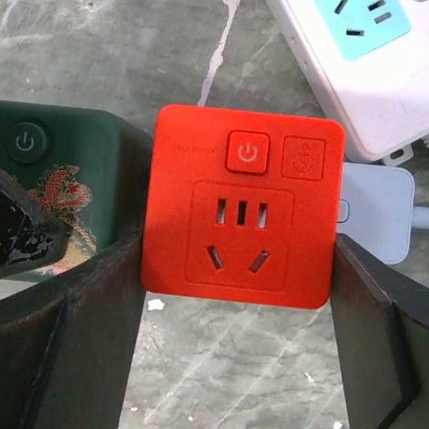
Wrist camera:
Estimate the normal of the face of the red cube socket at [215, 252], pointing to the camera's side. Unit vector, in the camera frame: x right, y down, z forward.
x=-0.15, y=0.10, z=-0.98
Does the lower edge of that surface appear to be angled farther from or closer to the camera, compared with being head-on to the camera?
Farther.
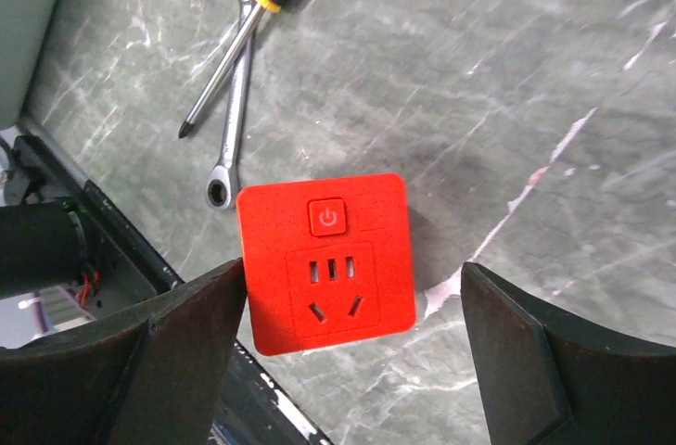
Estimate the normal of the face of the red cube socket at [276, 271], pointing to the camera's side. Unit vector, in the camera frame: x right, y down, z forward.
x=0.16, y=0.06, z=-0.98
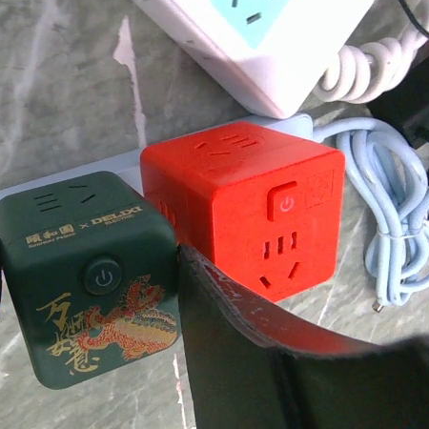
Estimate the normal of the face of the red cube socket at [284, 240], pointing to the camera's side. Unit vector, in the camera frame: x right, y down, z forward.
x=0.53, y=0.36, z=-0.76
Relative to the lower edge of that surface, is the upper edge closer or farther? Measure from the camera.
Closer.
